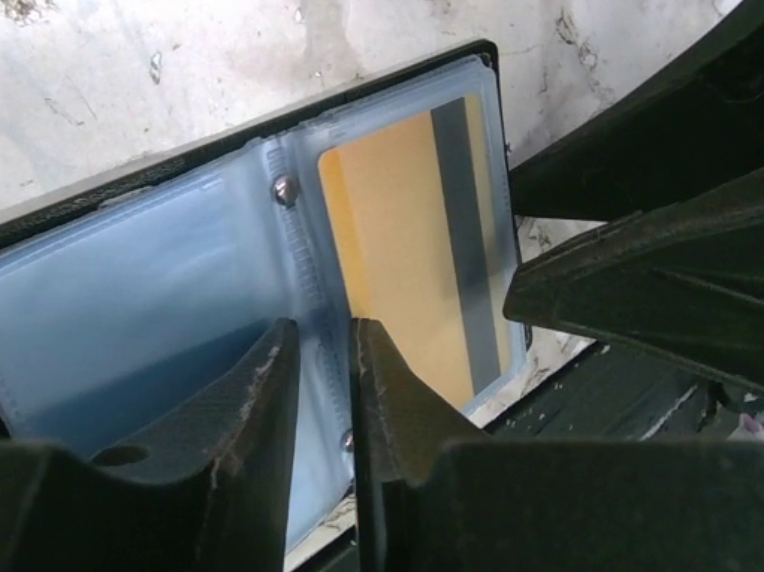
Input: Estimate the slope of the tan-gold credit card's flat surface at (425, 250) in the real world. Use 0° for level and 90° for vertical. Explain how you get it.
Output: Normal (right, down, forward): [0.66, 0.23, -0.72]
Up: [0.68, 0.20, -0.71]
Result: 2°.
